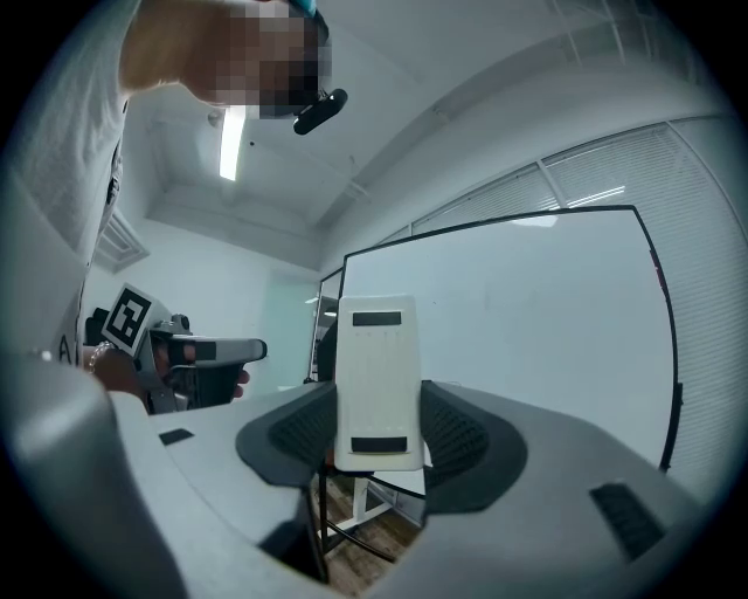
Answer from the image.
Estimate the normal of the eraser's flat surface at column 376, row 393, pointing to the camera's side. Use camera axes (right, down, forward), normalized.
(-0.15, -0.38, -0.91)

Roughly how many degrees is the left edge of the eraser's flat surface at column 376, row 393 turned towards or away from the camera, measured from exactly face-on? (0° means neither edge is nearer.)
8° away.

